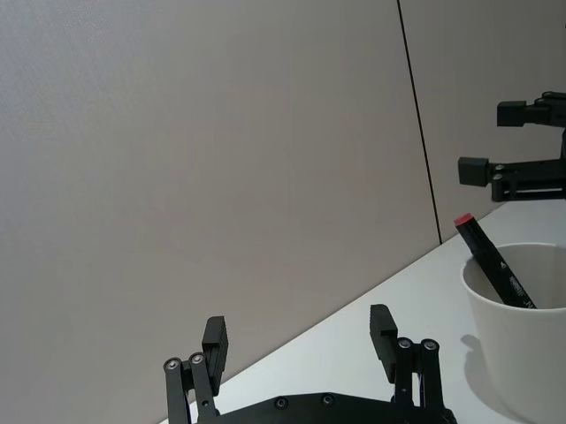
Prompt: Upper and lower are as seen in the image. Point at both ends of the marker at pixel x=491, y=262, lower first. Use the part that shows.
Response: x=524, y=312 and x=461, y=216

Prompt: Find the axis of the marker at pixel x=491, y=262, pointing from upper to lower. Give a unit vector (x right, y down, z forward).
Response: x=0.47, y=0.86, z=-0.21

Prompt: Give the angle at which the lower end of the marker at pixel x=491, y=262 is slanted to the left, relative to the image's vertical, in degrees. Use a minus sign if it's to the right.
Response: -34

